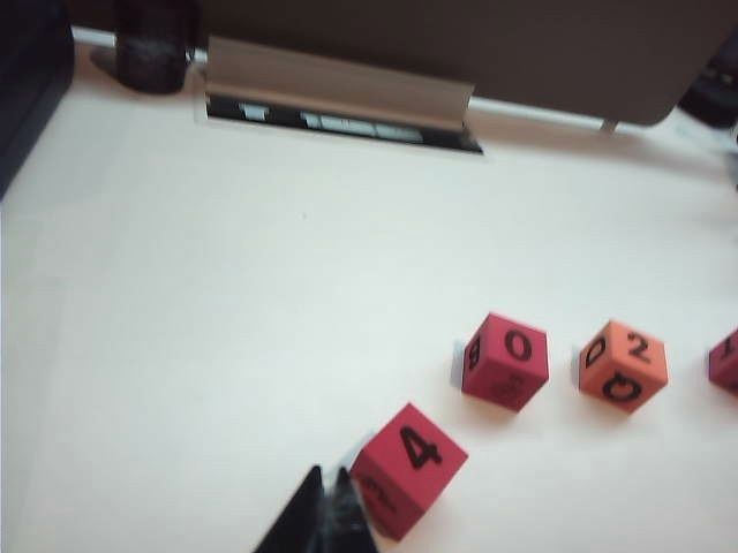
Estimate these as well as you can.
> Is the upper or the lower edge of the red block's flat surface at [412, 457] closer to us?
lower
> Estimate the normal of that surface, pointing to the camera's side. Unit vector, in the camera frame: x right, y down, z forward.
[0.27, -0.69, -0.67]
